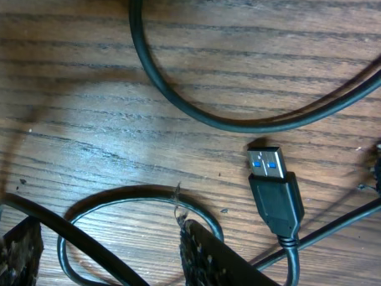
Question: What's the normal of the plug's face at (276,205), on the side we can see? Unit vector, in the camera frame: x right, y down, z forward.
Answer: x=-0.35, y=0.56, z=-0.75

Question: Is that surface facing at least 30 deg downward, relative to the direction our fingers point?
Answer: no

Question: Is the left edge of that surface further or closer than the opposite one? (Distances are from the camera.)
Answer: further

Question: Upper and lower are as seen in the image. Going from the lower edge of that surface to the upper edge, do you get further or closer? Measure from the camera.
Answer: closer

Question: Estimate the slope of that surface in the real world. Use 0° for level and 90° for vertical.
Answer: 31 deg

